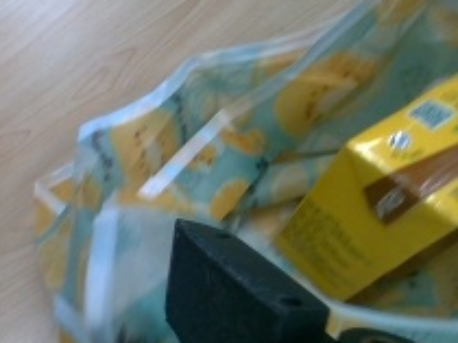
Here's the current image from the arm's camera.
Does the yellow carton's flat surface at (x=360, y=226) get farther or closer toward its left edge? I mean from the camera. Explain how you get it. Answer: Normal (right, down, forward): x=-0.68, y=0.52, z=-0.51
Result: farther
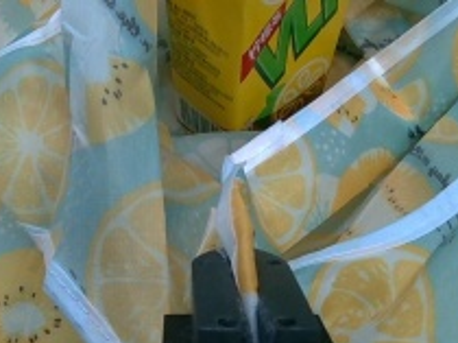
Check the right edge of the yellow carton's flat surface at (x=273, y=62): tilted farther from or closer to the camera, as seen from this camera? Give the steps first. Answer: Normal (right, down, forward): x=0.70, y=0.58, z=-0.41
Result: farther from the camera
